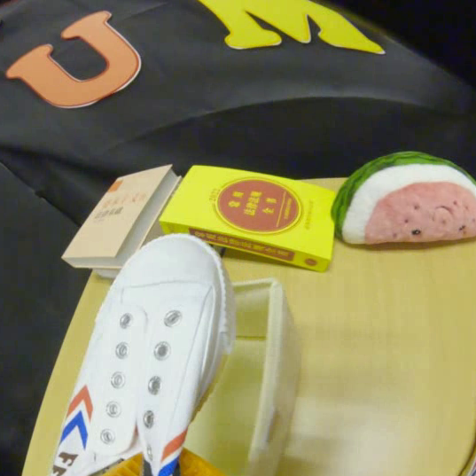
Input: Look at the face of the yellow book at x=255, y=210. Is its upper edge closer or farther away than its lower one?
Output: farther away
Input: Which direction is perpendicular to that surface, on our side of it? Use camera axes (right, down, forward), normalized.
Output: [0.02, -0.60, -0.80]
